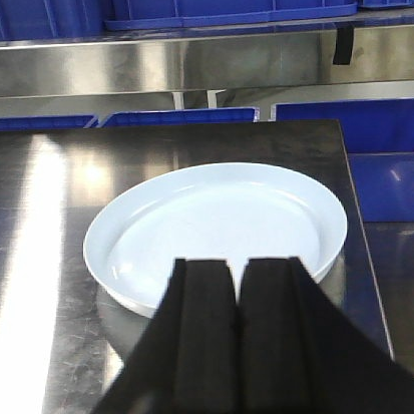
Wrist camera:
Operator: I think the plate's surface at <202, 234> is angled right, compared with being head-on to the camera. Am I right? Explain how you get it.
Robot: Normal (right, down, forward): (-0.12, -0.84, -0.54)
Result: No.
